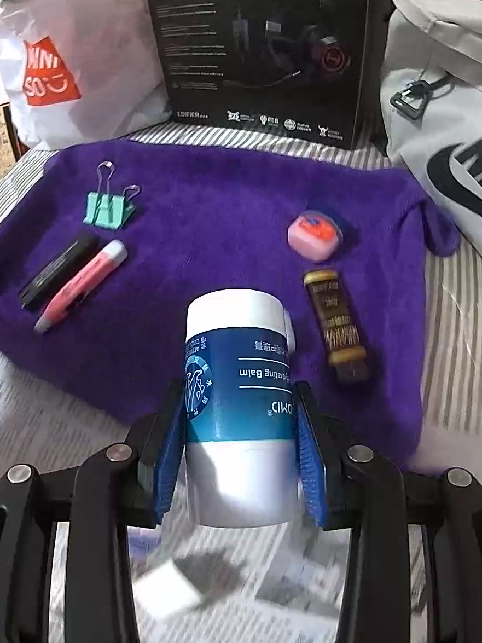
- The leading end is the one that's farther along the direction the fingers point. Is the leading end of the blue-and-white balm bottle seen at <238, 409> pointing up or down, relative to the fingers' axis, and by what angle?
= 51° up.
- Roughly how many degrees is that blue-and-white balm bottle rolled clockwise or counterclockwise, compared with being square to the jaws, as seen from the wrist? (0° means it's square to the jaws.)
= 4° counterclockwise.
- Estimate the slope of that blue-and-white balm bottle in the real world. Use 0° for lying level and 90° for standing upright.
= 8°.
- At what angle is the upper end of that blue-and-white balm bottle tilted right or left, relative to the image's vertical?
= 3° left.
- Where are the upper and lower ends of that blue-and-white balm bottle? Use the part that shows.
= <232, 289> and <245, 527>
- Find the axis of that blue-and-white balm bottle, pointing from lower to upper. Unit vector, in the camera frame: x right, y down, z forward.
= x=-0.05, y=-0.93, z=0.36
